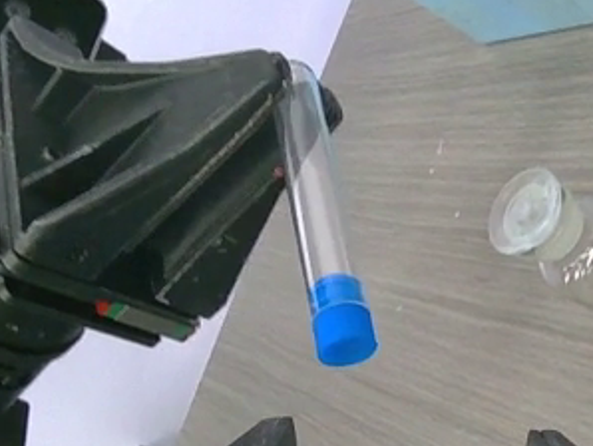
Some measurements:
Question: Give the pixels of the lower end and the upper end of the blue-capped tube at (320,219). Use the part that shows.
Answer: (346,366) and (291,62)

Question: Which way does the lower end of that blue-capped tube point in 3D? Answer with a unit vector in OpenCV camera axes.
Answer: [0.12, 0.77, -0.63]

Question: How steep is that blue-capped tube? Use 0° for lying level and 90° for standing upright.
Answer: 8 degrees

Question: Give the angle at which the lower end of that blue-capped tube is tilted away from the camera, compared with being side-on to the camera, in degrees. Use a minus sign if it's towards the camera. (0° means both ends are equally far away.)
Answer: -40

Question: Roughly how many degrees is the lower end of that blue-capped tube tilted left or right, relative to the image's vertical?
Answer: 10 degrees right

